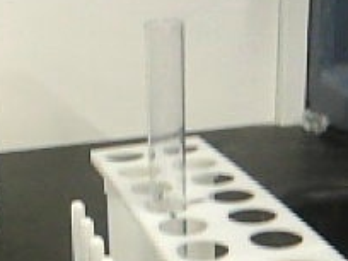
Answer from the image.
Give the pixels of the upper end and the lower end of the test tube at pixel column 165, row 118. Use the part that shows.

column 164, row 18 and column 167, row 214

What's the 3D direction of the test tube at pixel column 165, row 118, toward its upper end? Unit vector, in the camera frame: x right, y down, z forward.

(-0.02, -0.89, -0.46)

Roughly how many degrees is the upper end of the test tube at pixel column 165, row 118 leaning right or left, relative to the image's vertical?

Left by 1°.

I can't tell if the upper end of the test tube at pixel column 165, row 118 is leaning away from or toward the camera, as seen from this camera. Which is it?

Toward the camera.

